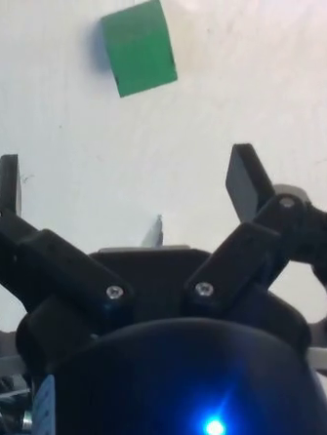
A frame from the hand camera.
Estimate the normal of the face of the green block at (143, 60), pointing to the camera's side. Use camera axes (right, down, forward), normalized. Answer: (0.12, 0.67, -0.73)
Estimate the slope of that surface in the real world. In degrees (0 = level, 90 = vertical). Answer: 2 degrees.
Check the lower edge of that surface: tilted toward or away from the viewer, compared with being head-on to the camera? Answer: Away from the viewer.
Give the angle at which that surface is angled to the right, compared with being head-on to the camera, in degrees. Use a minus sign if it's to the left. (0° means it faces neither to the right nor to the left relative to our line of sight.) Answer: 7
